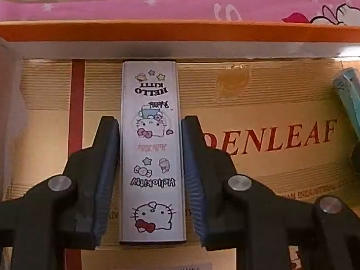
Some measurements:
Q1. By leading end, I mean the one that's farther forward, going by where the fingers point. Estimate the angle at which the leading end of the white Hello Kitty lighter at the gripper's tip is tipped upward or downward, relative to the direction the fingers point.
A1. up by 42°

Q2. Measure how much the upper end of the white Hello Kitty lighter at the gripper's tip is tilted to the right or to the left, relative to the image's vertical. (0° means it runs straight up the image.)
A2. left by 2°

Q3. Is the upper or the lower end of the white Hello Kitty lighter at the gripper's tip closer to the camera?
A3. lower

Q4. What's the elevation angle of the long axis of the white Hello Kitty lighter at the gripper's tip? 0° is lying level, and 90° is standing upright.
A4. 6°

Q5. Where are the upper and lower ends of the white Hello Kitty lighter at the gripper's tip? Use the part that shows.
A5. (149, 61) and (156, 243)

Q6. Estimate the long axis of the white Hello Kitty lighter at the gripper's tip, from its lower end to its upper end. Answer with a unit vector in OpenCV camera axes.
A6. (-0.07, -0.96, 0.28)

